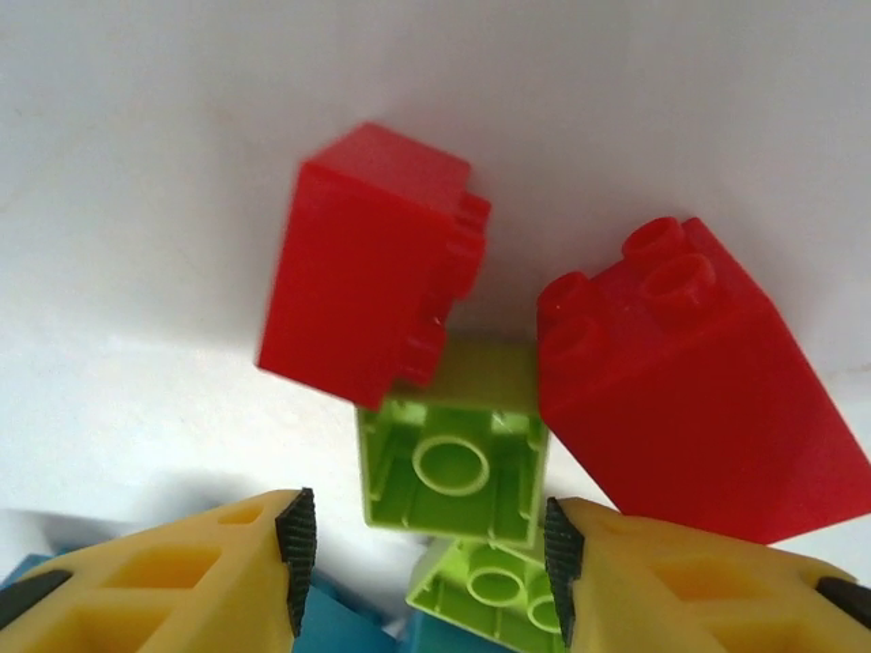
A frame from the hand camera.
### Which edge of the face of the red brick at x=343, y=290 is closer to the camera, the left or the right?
The right edge.

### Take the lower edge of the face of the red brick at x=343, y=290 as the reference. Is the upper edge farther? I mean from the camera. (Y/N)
N

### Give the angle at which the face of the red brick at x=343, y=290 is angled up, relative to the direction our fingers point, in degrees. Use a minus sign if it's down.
-2

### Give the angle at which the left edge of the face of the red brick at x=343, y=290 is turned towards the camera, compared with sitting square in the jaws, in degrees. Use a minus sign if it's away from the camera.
-7

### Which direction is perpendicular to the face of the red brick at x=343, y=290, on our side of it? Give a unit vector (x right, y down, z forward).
x=-0.12, y=0.48, z=-0.87

